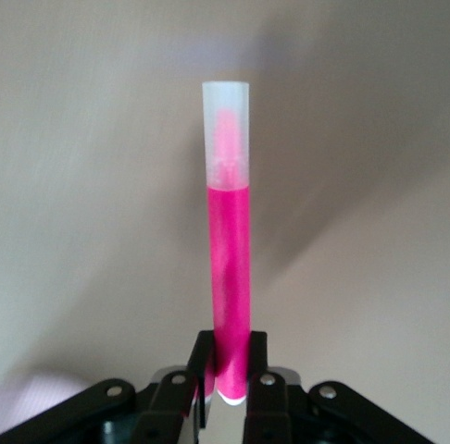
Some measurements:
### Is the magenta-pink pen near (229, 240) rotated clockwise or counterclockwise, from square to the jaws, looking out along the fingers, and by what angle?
0°

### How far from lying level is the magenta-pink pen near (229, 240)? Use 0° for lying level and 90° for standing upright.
16°

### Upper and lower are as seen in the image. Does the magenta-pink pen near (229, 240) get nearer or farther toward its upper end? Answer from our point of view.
nearer

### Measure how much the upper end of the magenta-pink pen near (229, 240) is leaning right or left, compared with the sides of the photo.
1° left

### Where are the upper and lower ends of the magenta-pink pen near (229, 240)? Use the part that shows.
(225, 81) and (234, 404)

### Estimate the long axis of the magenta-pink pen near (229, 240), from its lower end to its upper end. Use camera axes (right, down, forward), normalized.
x=-0.03, y=-0.97, z=-0.23

